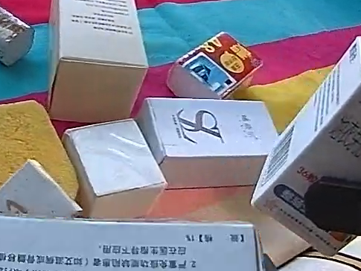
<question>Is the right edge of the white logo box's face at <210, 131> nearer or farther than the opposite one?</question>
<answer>Farther.</answer>
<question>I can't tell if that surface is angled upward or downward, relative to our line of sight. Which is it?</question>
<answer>Up.</answer>
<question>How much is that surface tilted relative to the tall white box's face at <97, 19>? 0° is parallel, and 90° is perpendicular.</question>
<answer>2 degrees.</answer>
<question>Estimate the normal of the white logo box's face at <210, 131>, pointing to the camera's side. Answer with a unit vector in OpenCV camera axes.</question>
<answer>x=0.36, y=-0.58, z=-0.73</answer>
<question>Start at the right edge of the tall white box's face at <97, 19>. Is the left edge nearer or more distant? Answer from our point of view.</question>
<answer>Nearer.</answer>
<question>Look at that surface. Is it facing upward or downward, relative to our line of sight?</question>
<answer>Up.</answer>
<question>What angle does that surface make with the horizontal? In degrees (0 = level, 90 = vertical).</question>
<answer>1 degree.</answer>
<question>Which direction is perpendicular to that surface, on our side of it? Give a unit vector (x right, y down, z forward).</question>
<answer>x=0.34, y=-0.60, z=-0.73</answer>
